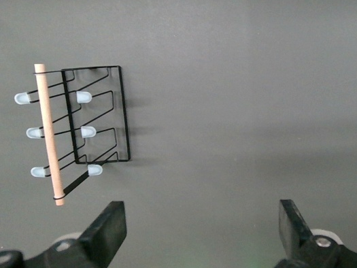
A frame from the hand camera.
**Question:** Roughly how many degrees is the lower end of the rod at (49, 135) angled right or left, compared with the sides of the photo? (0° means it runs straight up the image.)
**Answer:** Right by 8°

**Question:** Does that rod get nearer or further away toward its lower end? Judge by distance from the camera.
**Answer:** Further away

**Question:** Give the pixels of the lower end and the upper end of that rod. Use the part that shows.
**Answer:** (60, 205) and (39, 64)

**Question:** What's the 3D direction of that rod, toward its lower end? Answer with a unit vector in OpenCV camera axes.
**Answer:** x=0.04, y=0.96, z=0.27

